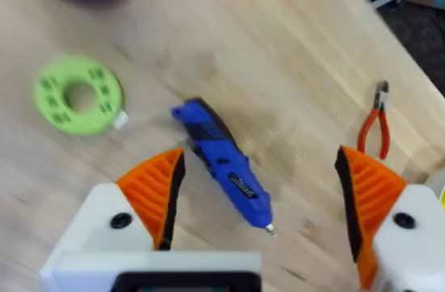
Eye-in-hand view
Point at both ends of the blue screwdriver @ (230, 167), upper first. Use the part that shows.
(187, 100) and (273, 236)
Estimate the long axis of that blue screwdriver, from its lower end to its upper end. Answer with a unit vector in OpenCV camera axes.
x=-0.52, y=-0.84, z=-0.15
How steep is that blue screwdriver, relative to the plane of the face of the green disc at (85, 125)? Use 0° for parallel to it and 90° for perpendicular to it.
3°
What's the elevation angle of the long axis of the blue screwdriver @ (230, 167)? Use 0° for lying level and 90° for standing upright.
3°
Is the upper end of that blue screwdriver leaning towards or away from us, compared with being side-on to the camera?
towards us
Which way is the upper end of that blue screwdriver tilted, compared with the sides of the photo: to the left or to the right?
to the left
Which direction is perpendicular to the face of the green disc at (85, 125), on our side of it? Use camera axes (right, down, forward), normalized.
x=0.20, y=0.11, z=-0.97
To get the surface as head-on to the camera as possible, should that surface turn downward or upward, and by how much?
turn it 3° upward
